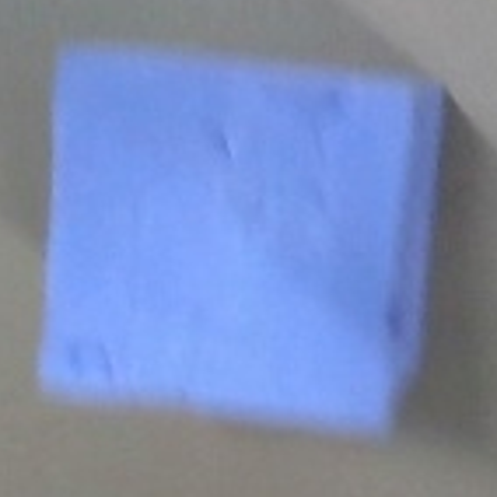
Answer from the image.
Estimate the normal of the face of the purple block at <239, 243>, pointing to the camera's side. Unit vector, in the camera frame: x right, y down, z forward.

[-0.21, 0.12, -0.97]

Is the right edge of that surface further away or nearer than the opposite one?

nearer

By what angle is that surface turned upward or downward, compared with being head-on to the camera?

7° down

